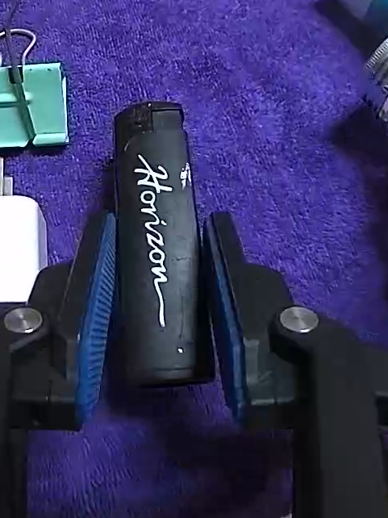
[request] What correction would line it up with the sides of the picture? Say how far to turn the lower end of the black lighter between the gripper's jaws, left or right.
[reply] turn it 3 degrees left
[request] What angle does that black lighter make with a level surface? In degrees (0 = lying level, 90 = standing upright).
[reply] 3 degrees
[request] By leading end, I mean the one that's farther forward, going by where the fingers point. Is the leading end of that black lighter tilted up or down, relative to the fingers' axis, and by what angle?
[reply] 42 degrees up
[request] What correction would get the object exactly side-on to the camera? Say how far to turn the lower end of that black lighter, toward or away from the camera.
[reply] turn it 18 degrees away from the camera
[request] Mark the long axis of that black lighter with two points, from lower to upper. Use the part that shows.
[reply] (165, 388) and (150, 101)
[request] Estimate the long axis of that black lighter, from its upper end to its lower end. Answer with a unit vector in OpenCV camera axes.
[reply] [0.08, 0.97, -0.25]
